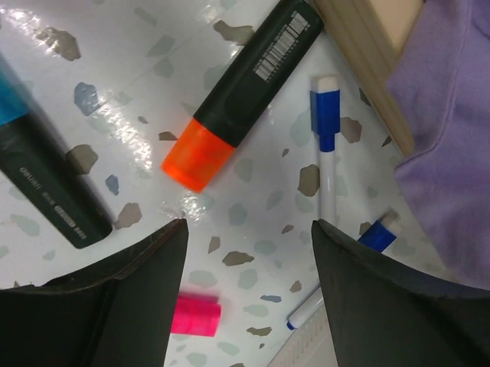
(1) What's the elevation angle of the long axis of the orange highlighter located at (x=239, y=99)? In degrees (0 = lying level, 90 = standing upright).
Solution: 3 degrees
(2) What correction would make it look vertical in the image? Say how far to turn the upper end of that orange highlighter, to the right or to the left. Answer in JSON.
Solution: {"turn": "left", "degrees": 36}
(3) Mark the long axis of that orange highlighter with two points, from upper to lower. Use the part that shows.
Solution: (x=308, y=4) and (x=178, y=182)
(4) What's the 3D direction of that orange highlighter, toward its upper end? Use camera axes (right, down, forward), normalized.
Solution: [0.60, -0.77, -0.19]
